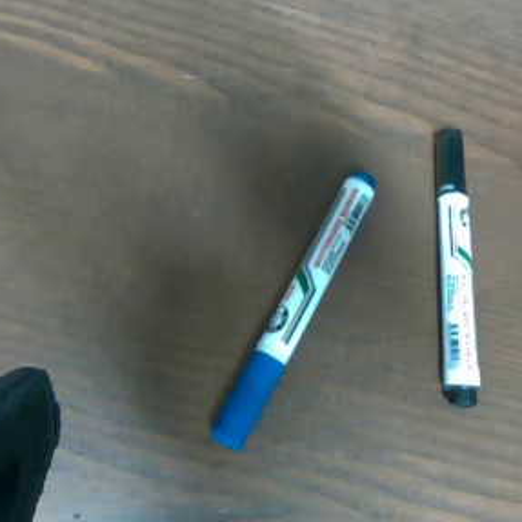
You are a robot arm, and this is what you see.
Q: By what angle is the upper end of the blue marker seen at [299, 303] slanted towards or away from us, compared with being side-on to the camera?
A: away by 15 degrees
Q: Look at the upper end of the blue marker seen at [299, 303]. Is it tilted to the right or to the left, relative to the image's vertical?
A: right
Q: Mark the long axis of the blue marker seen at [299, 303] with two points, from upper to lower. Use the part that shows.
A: [367, 173] and [224, 445]
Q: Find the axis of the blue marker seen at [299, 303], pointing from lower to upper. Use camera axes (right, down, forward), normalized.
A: [0.48, -0.83, 0.28]
